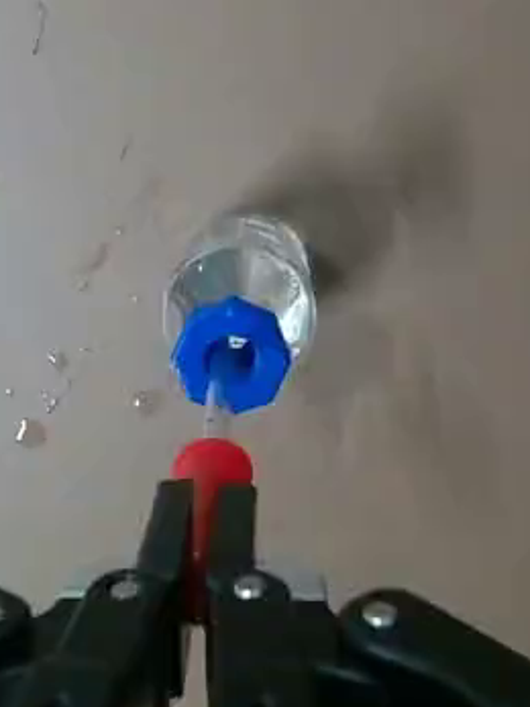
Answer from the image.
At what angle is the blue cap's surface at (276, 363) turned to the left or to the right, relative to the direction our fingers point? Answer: 1° to the left
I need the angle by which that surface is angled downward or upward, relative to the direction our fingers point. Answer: 1° downward
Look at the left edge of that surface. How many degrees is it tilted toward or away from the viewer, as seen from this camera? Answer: 1° toward the viewer
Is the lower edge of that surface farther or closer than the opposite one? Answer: farther
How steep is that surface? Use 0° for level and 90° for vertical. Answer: 6°
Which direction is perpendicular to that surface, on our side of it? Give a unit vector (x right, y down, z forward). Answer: [0.00, 0.26, -0.96]
